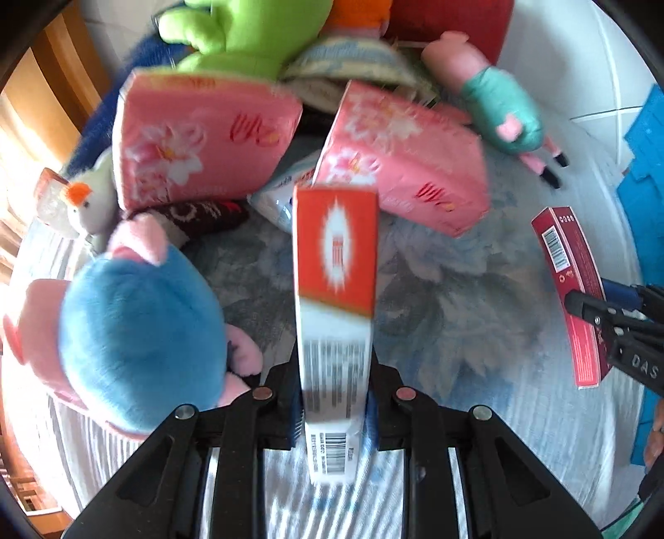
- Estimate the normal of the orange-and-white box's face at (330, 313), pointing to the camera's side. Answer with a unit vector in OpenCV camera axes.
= [0.01, 0.27, -0.96]
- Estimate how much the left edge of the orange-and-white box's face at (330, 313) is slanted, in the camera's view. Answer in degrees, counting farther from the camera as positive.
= -1
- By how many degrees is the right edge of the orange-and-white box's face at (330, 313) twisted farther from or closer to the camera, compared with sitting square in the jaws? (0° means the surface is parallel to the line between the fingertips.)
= 0°
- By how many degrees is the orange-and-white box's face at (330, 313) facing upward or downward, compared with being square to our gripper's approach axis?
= 3° downward
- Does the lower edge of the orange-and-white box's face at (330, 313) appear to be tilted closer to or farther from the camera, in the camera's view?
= Farther from the camera
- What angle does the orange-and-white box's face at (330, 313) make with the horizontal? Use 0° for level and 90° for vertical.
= 37°
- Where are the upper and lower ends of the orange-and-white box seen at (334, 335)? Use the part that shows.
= (331, 184) and (336, 485)
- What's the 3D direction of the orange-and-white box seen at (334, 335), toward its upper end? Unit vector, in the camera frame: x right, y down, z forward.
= [-0.02, -0.97, -0.25]
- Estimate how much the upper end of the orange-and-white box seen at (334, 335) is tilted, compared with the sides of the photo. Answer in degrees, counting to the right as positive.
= -1
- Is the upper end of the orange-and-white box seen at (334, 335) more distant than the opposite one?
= No
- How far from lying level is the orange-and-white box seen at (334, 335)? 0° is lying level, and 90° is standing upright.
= 36°
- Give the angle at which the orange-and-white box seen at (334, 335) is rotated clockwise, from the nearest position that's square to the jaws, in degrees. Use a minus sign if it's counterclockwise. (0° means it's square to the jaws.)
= -2
